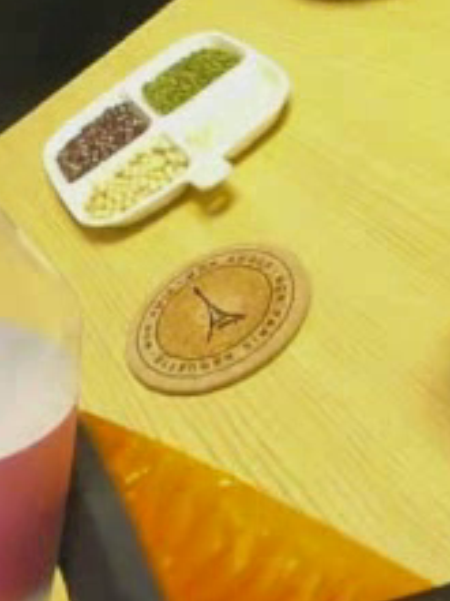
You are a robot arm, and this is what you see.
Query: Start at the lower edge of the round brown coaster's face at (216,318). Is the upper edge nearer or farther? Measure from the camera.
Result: Farther.
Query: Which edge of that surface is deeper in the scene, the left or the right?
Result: The left edge.
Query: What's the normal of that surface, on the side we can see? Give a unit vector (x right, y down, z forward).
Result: (-0.34, -0.61, -0.71)
